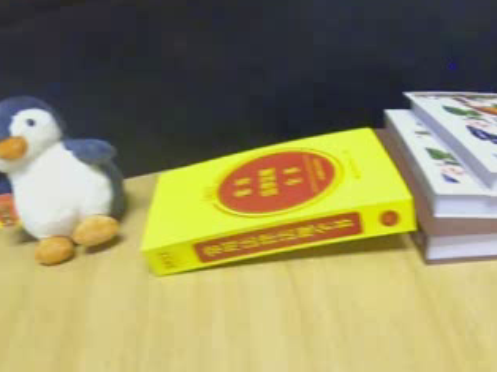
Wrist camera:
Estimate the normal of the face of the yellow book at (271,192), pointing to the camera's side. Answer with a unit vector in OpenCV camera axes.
[-0.30, -0.83, -0.48]
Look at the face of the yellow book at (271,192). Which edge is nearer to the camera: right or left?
Right.
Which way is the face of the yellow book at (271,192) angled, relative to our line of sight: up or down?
Up.
